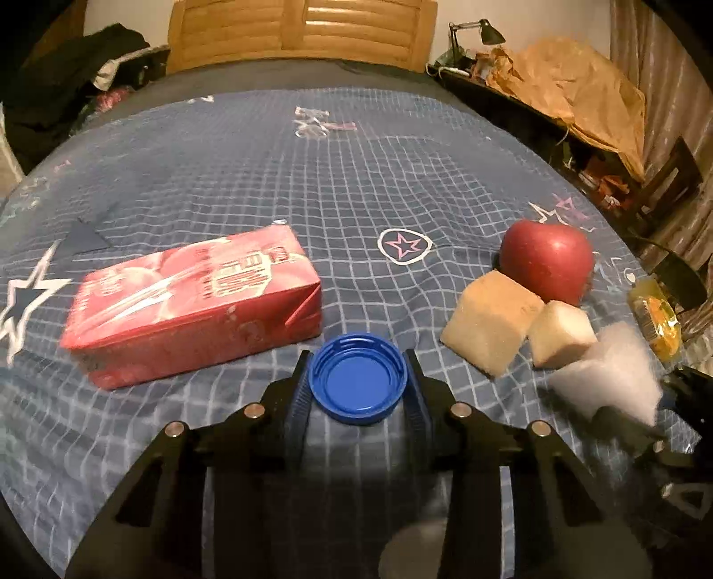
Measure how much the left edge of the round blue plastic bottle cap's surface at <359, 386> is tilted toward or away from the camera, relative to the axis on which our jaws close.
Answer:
3 degrees away from the camera
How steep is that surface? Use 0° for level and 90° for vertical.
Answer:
10 degrees
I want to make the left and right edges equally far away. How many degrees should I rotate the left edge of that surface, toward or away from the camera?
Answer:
Turn it 2 degrees toward the camera
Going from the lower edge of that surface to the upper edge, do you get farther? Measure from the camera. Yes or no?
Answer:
Yes
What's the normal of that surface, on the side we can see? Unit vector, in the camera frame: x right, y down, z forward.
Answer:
x=-0.05, y=-0.58, z=-0.81
